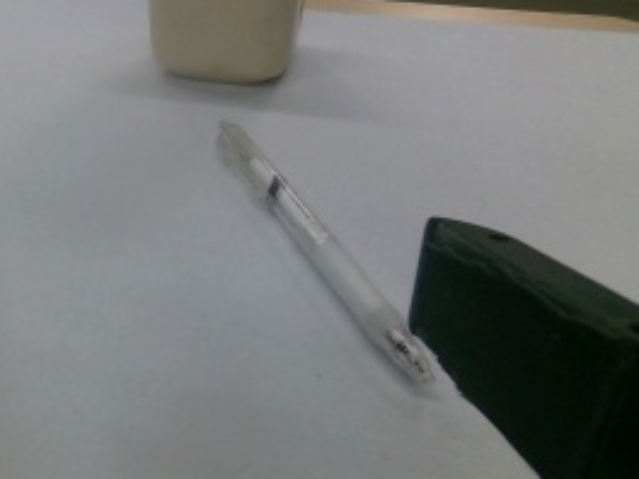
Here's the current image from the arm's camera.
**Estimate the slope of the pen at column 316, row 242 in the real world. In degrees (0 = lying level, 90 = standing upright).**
1°

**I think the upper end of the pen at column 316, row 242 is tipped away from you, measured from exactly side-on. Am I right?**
Yep

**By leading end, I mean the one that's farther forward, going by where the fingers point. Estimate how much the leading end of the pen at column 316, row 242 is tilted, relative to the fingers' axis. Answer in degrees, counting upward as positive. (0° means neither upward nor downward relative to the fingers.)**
21

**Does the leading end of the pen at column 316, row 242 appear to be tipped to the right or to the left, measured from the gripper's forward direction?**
Left

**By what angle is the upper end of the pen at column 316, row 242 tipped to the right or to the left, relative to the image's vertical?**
39° left

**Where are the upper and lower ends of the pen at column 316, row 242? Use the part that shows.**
column 220, row 123 and column 427, row 381

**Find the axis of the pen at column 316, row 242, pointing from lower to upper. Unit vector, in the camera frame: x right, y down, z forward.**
x=-0.49, y=-0.64, z=0.58

